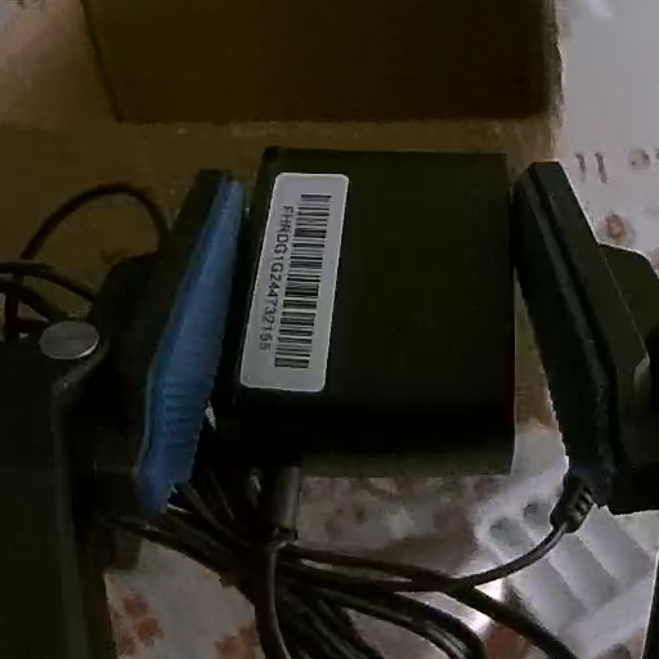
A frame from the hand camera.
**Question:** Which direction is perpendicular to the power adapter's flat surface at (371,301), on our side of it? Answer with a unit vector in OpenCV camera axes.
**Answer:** (-0.09, -0.46, -0.88)

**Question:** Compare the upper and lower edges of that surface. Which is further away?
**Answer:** Upper.

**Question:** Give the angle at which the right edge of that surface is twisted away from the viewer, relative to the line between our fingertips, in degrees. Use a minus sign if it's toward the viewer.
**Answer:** -3

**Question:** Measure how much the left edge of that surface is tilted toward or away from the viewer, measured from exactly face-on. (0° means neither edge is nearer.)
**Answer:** Away by 4 degrees.

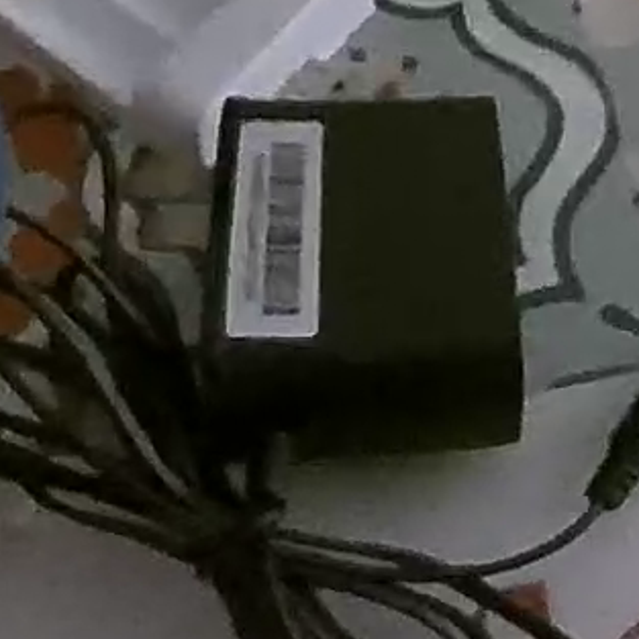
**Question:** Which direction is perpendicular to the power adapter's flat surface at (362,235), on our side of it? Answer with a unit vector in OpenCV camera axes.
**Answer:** (-0.03, -0.53, -0.85)

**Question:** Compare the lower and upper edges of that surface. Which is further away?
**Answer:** Upper.

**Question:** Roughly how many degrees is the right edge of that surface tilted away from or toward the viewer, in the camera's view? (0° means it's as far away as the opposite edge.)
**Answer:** 0 degrees.

